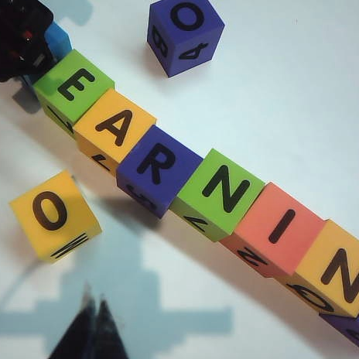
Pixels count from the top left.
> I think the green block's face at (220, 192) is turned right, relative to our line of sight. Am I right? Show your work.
Normal (right, down, forward): [0.10, -0.29, -0.95]
Result: Yes.
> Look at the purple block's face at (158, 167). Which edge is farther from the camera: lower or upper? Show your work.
Normal (right, down, forward): [0.06, -0.32, -0.95]
Result: Upper.
